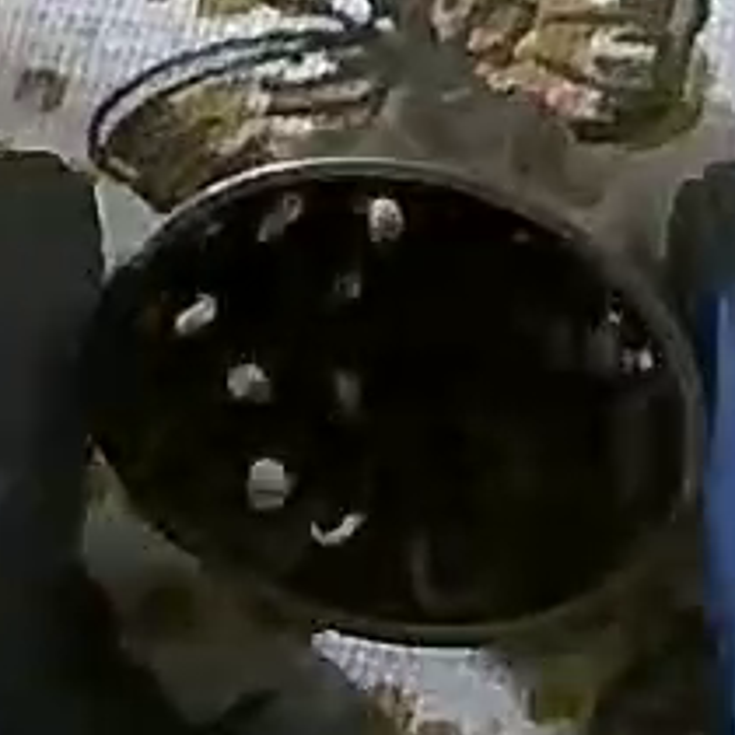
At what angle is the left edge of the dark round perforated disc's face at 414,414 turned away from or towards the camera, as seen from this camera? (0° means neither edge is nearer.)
6 degrees away

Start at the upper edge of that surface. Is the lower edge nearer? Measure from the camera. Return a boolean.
false

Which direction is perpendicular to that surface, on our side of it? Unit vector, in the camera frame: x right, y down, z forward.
(-0.12, 0.28, -0.95)

